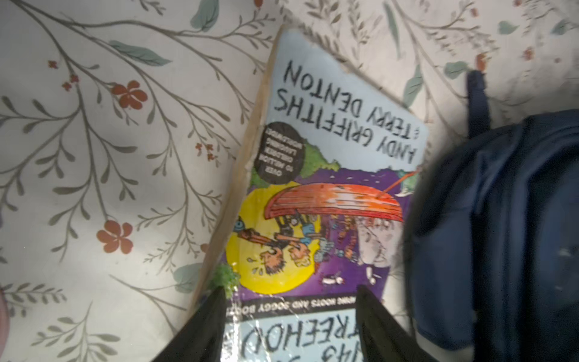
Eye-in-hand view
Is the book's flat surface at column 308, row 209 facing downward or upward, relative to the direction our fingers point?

Upward.

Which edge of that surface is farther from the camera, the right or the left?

The right edge.

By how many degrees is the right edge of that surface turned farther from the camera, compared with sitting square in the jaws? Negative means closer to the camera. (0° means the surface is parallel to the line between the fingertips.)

21

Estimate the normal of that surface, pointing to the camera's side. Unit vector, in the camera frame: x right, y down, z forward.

[0.36, 0.09, -0.93]

